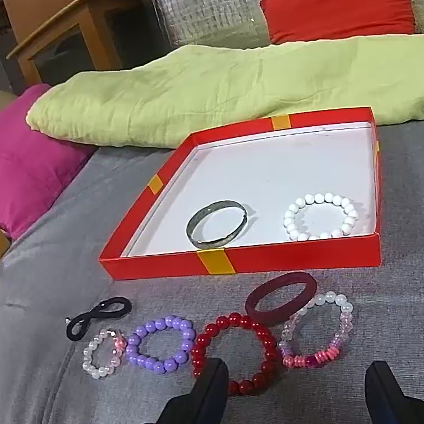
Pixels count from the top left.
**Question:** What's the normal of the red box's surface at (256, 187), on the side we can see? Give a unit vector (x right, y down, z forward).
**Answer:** (-0.37, -0.79, -0.50)

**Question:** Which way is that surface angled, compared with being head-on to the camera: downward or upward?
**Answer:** Up

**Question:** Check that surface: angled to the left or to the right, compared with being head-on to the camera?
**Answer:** Left

